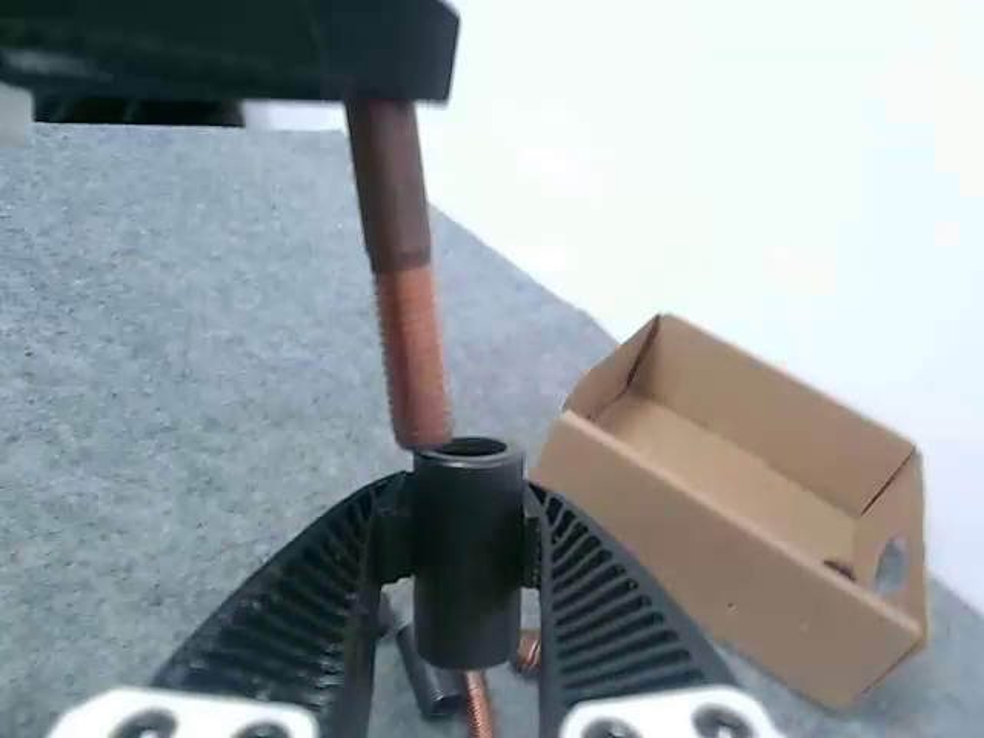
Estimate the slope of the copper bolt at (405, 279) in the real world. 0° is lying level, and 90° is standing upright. 70 deg
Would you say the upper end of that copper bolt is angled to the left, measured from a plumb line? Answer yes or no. yes
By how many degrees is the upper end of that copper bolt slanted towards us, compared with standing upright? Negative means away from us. -2
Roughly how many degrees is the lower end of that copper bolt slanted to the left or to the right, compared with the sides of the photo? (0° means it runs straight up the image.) to the right by 7 deg
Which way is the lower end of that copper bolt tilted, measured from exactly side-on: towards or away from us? away from us
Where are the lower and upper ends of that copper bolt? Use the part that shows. (426, 447) and (382, 98)
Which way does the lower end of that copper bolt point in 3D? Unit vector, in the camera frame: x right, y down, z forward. (0.05, 0.85, 0.52)
